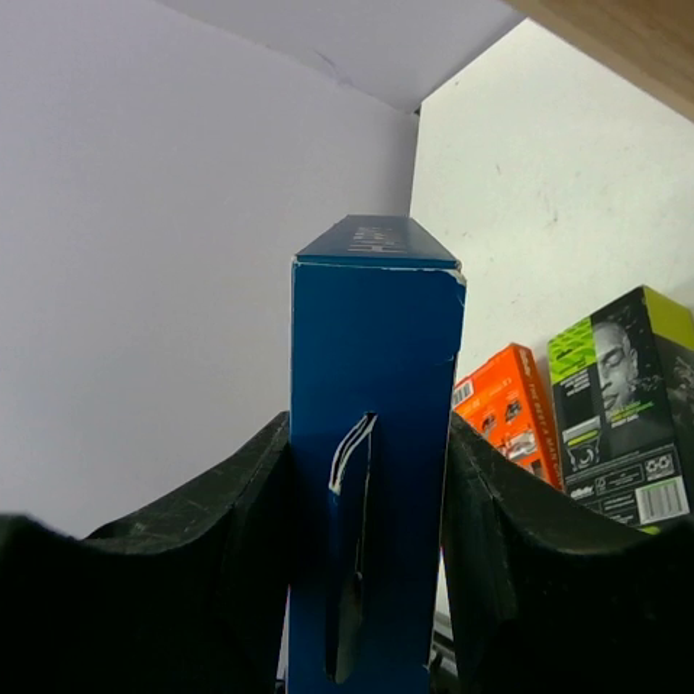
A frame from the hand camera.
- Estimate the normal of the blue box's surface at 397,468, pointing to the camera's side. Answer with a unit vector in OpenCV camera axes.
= x=-0.06, y=0.26, z=-0.96
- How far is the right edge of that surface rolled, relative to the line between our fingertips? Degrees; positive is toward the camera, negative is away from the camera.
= 1
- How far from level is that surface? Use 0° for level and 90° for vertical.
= 66°
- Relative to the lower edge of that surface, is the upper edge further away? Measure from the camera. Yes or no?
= no
